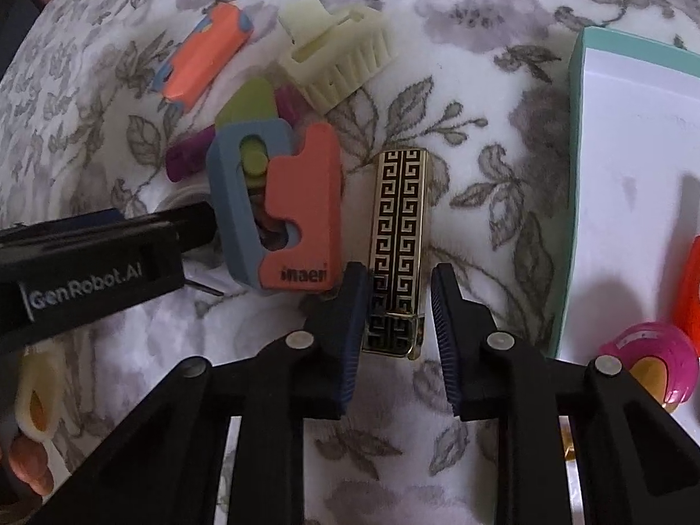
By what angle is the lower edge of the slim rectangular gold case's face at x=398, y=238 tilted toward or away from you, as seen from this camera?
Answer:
17 deg toward me
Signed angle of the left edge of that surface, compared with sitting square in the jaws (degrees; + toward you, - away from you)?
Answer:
-6
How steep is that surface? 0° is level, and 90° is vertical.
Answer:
7 deg
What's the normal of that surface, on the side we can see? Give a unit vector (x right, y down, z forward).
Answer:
[-0.22, -0.22, -0.95]
